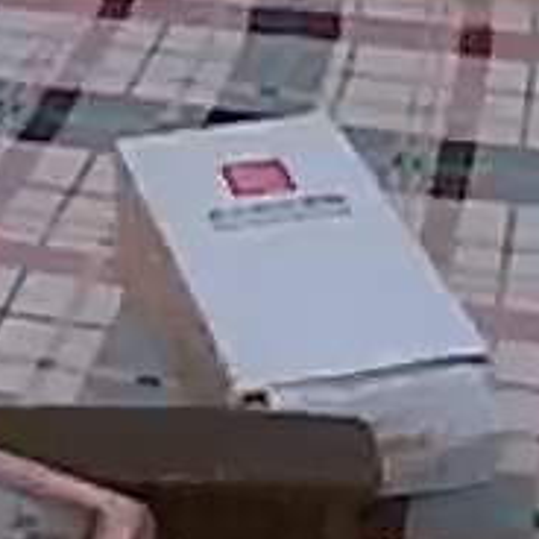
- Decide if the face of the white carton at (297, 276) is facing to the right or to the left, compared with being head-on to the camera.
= Right
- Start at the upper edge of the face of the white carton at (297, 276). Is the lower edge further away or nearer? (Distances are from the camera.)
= Nearer
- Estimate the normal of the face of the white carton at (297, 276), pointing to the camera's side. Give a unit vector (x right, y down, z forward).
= x=0.07, y=-0.83, z=-0.55
